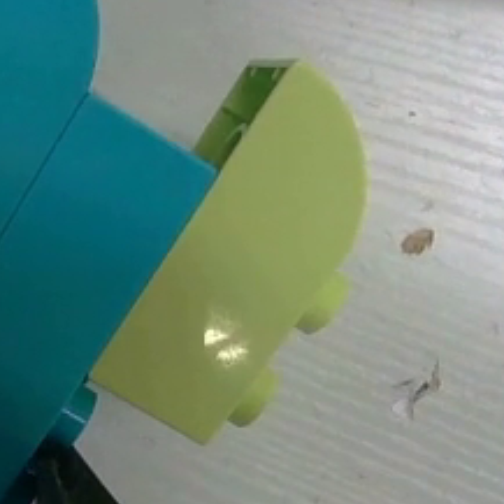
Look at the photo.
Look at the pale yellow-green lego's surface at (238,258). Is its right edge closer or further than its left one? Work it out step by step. Normal (right, down, forward): x=0.21, y=0.19, z=-0.96
Result: Further.
